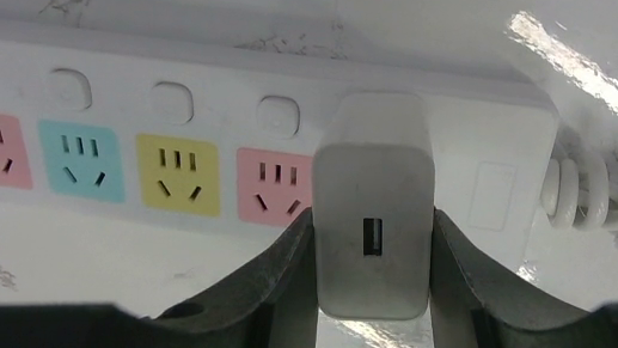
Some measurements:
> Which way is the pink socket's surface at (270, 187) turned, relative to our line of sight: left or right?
left
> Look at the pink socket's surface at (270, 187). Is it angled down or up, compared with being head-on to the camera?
down
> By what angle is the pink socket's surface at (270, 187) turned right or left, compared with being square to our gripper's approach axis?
7° left
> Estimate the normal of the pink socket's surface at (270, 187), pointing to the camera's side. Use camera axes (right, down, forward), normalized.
[-0.24, 0.42, -0.88]
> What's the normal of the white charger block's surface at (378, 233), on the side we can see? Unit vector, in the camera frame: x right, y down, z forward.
[-0.16, 0.31, -0.94]
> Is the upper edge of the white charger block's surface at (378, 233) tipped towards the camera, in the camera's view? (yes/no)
yes
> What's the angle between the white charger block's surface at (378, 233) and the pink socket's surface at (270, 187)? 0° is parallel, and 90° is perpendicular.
8°
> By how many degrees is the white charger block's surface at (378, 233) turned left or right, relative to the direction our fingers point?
1° left
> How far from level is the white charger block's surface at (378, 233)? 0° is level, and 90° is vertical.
8°
